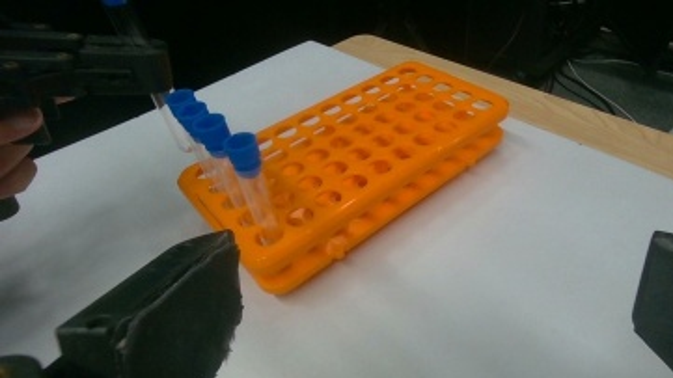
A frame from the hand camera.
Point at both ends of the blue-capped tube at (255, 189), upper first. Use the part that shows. (236, 133) and (273, 242)
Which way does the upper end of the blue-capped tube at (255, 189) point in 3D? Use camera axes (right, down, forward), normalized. x=-0.09, y=-0.72, z=-0.68
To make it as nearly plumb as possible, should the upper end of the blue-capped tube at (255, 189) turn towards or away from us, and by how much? Turn it away from us by 4°.
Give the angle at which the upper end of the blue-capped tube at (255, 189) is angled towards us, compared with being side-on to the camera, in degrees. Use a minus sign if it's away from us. 42
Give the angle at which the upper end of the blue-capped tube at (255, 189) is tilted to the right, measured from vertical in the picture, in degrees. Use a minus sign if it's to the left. -19
